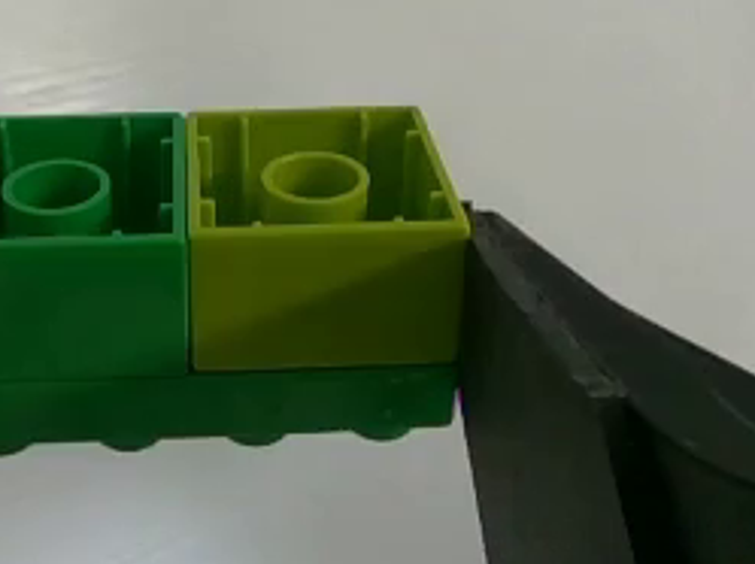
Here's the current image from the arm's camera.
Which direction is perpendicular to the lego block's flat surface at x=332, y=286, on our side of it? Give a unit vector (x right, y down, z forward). [0.16, 0.52, -0.84]
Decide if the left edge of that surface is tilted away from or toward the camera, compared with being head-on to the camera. toward
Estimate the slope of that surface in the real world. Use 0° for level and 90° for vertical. 45 deg
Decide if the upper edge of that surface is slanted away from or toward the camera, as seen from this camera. toward
